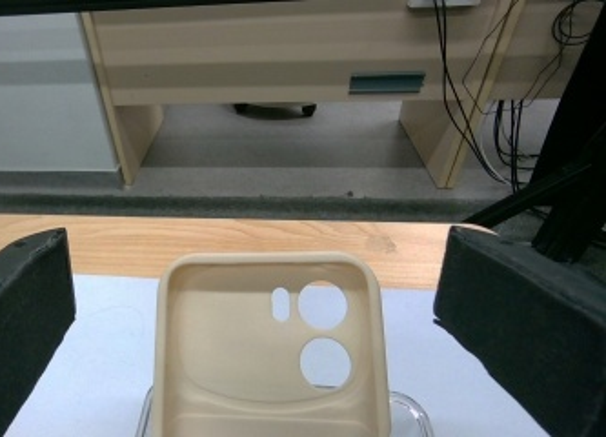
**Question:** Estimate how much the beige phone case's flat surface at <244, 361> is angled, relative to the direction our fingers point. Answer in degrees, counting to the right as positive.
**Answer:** -6

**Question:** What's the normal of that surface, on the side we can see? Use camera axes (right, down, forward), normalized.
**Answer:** (0.12, -0.27, -0.96)

